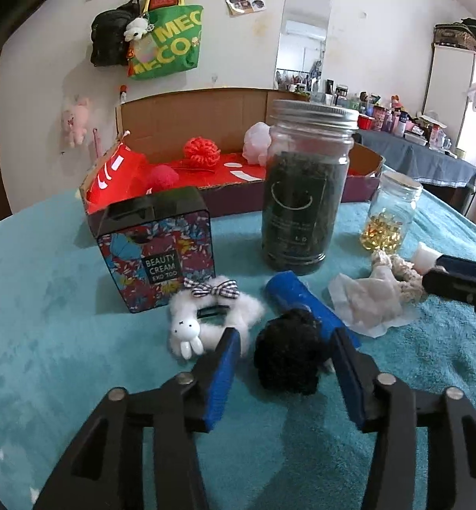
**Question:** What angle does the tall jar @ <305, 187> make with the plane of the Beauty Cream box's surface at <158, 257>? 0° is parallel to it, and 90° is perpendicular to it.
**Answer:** 1°

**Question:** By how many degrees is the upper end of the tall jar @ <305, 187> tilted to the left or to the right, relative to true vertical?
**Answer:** Right by 2°

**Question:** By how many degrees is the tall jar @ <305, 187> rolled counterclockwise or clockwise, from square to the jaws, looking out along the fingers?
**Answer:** CW by 8°

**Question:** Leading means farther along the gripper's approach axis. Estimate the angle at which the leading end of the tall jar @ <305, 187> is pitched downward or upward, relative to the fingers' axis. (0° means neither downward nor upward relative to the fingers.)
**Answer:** Down by 65°

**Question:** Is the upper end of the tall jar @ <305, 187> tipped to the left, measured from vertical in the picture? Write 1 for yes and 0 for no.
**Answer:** 0

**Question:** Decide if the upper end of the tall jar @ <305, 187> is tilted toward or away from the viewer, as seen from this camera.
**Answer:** Toward

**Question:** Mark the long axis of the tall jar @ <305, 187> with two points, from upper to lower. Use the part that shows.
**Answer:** <321, 103> and <288, 273>

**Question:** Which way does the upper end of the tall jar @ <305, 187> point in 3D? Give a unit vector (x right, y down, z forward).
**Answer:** (0.02, -0.80, -0.60)

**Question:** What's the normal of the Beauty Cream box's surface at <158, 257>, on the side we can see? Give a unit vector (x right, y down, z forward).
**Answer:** (0.33, 0.58, -0.74)

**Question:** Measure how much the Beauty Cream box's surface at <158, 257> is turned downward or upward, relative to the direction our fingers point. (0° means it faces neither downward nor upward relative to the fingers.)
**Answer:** Down by 30°

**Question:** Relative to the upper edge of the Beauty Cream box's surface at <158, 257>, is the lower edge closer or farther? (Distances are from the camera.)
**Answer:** Farther

